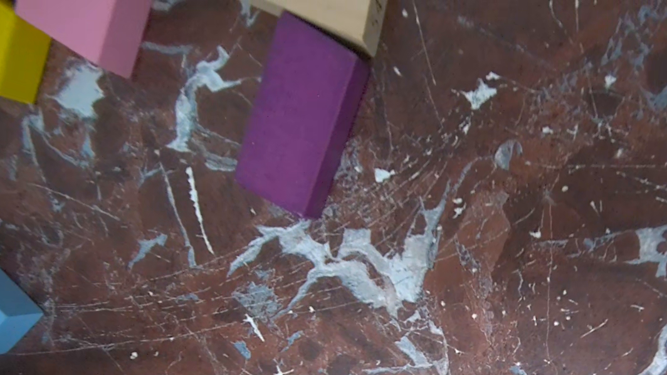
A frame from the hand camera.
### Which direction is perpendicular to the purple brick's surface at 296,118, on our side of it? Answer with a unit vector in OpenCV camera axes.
[-0.42, -0.11, -0.90]

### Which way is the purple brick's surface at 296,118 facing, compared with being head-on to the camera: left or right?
left

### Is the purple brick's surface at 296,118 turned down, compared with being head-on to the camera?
no

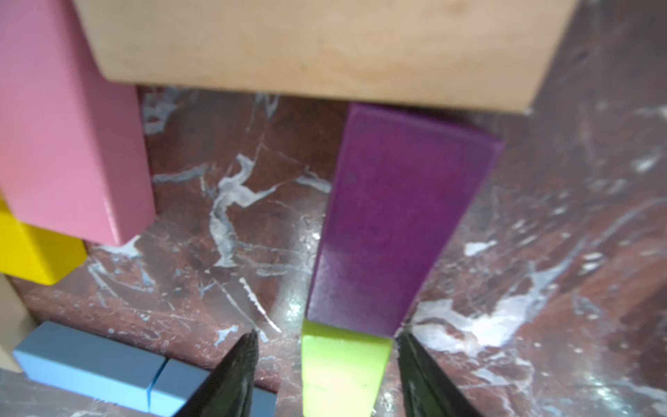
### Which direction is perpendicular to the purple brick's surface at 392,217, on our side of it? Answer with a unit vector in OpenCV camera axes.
[-0.10, 0.51, -0.85]

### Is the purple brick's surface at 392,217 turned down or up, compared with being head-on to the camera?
down

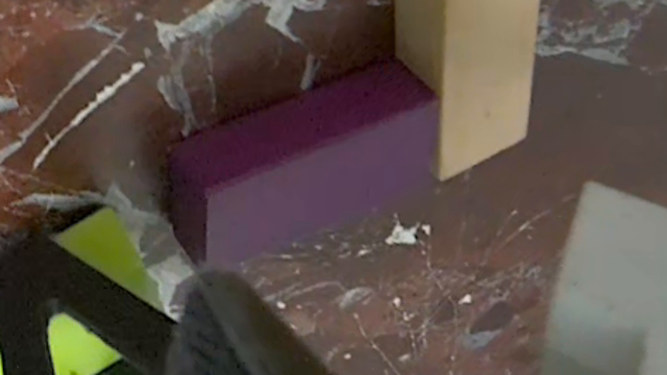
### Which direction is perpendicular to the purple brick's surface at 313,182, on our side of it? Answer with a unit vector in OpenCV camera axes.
[0.58, 0.64, -0.50]

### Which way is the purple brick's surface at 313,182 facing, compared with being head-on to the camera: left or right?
right

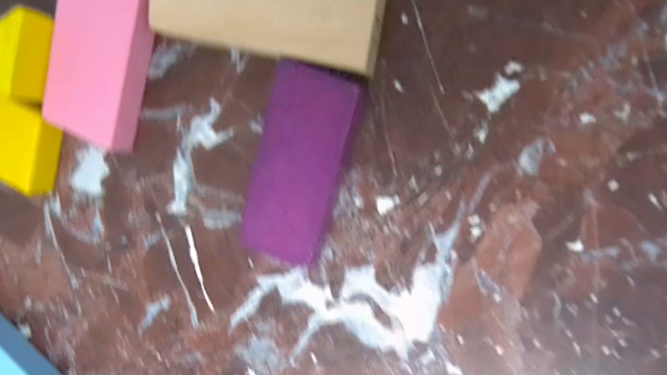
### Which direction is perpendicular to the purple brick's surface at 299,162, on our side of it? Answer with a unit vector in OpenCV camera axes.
[-0.25, 0.04, -0.97]

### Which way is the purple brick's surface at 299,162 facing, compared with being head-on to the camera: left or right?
left

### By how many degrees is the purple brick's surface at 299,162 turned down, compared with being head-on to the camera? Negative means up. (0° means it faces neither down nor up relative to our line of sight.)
0

